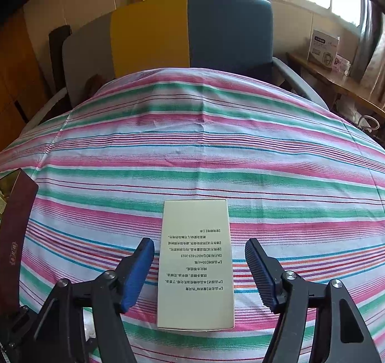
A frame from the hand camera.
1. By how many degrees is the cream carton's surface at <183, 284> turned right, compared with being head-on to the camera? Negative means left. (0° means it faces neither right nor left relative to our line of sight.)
-6
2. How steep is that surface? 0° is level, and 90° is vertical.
3°
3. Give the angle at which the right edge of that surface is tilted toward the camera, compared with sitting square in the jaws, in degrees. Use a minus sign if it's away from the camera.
1
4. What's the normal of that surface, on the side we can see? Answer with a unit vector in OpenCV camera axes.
x=-0.05, y=-0.61, z=-0.79
